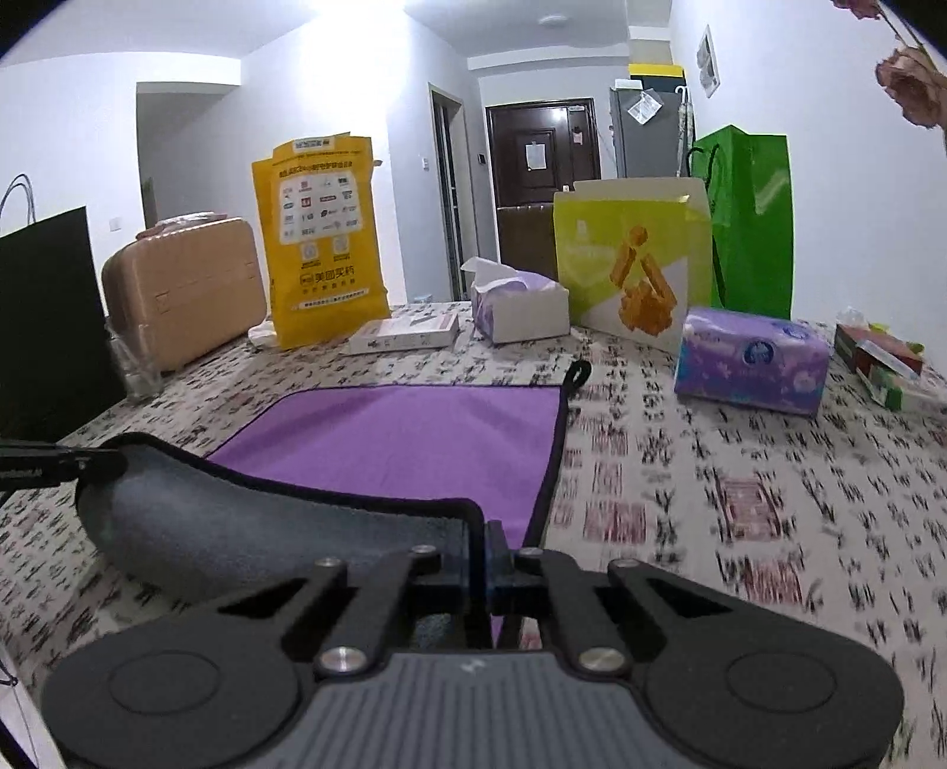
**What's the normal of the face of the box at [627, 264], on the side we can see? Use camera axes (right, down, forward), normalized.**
(-0.84, 0.28, -0.46)

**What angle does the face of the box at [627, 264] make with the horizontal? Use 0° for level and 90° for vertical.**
90 degrees

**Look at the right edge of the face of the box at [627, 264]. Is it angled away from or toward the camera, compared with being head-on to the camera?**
toward

